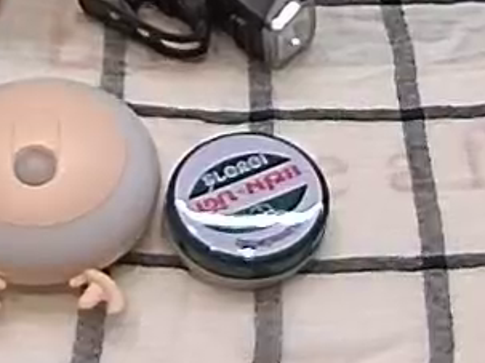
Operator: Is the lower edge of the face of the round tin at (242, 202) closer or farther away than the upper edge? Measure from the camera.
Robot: Closer
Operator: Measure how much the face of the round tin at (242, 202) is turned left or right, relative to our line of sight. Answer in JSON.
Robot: {"direction": "right", "degrees": 5}
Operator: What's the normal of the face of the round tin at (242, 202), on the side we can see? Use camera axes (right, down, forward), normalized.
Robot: x=0.07, y=-0.53, z=-0.84
